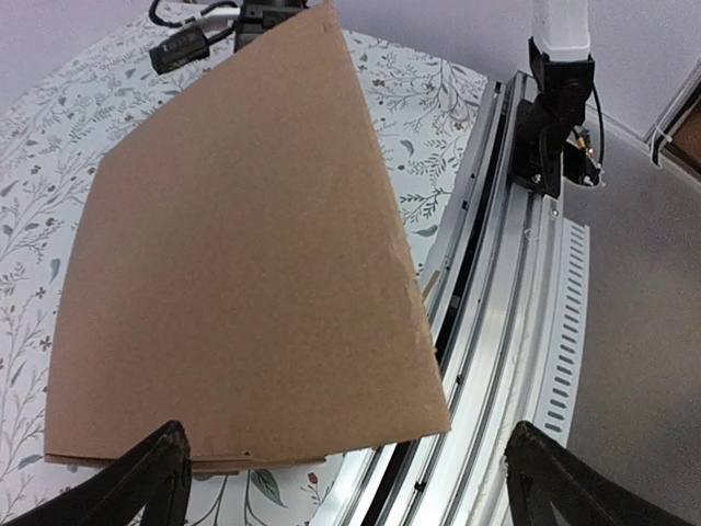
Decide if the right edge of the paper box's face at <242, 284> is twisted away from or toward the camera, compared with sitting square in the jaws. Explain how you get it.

Normal (right, down, forward): x=-0.45, y=-0.38, z=-0.81
Line between the fingertips: x=1.00, y=0.00, z=0.01
Result: Toward the camera

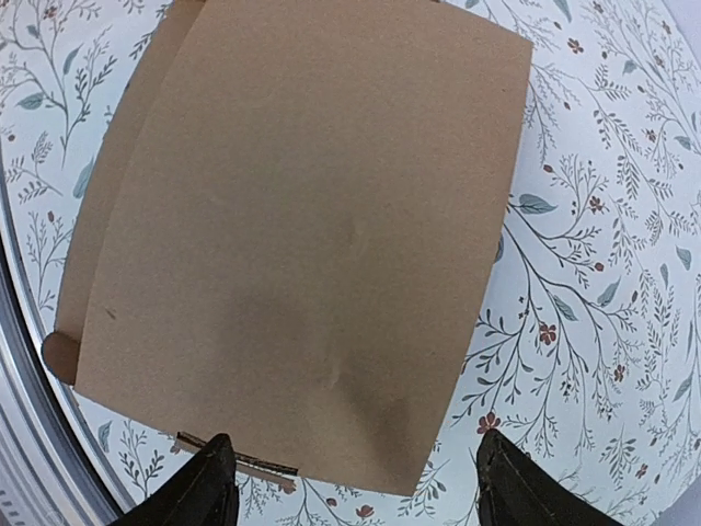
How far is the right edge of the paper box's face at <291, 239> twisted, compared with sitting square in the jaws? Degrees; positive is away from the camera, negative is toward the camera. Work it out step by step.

Normal (right, down, forward): x=0.09, y=-0.02, z=-1.00
Line between the fingertips: x=1.00, y=-0.02, z=-0.01
Result: 6

